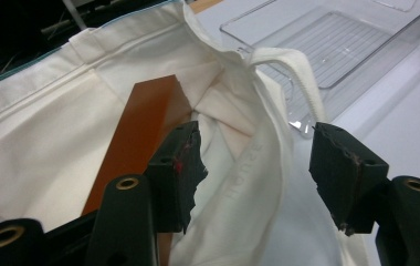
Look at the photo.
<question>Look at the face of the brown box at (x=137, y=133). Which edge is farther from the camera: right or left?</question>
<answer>Left</answer>
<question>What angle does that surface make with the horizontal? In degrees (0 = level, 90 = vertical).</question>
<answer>7 deg</answer>
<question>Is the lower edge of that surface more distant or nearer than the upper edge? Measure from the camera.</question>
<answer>Nearer</answer>
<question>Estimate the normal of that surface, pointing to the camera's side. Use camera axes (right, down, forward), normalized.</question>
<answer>[-0.27, -0.63, -0.73]</answer>
